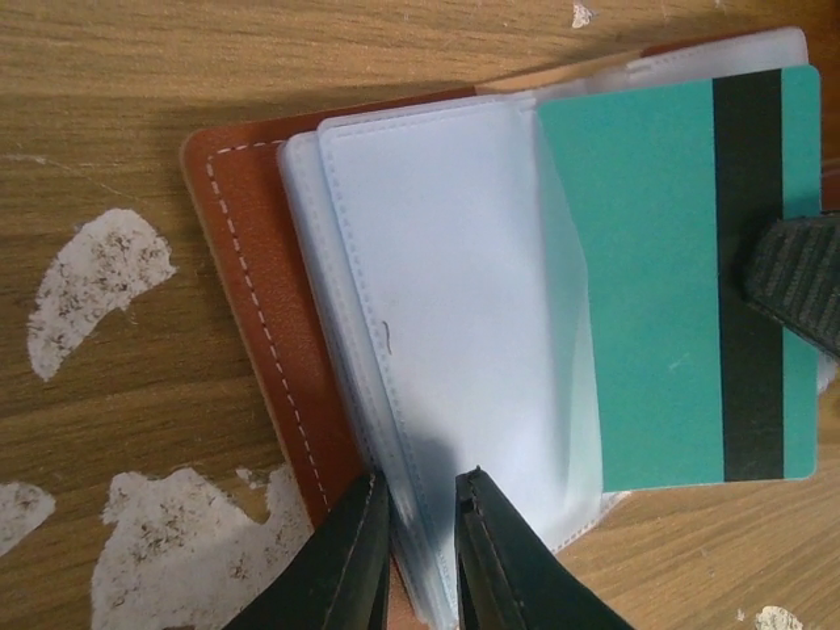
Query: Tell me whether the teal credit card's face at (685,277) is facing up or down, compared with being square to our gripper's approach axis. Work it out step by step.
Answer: Normal (right, down, forward): [-0.05, 0.15, -0.99]
Fingers: [0.00, -0.42, 0.91]
Result: Up
